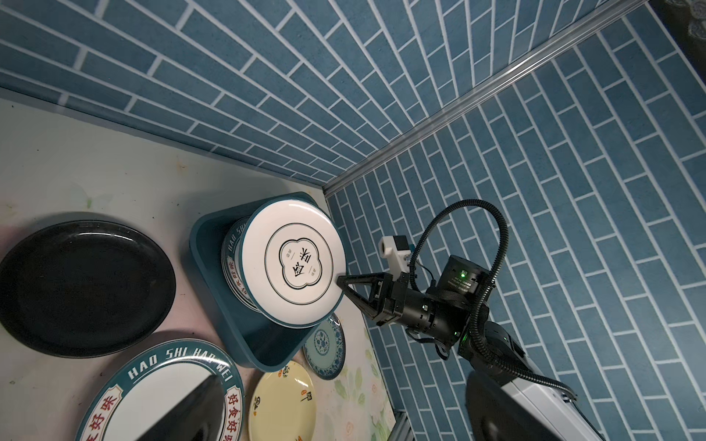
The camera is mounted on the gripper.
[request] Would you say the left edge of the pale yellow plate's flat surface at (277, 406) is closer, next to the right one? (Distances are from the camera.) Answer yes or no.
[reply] Yes
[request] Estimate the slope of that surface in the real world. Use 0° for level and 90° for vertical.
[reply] 3 deg
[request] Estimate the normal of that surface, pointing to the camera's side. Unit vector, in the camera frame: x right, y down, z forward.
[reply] [0.83, -0.35, -0.43]
